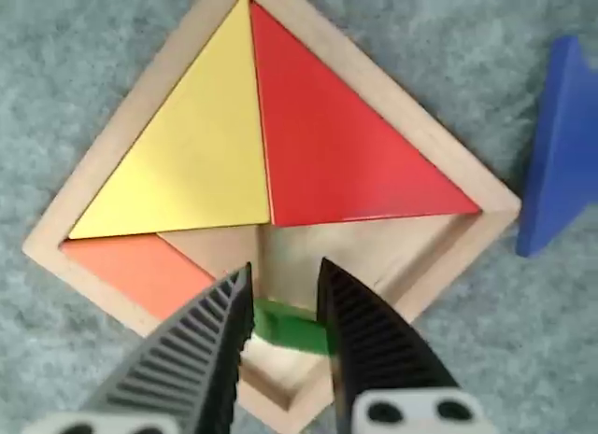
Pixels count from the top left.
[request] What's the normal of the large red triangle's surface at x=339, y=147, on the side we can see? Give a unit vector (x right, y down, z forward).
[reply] x=0.06, y=0.30, z=-0.95
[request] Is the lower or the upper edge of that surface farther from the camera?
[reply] The lower edge.
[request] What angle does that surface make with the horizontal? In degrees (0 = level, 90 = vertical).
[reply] 1 degree.
